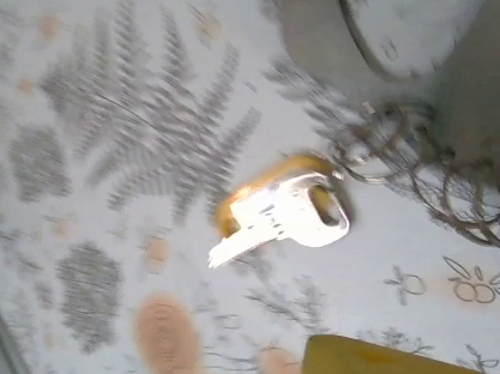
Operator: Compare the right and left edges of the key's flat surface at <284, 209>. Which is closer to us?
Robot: right
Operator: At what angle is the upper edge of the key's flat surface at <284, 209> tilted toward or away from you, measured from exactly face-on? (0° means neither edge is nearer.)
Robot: 4° toward
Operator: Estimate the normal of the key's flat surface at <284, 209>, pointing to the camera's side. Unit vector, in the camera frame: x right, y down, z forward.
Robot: (-0.56, 0.02, -0.83)
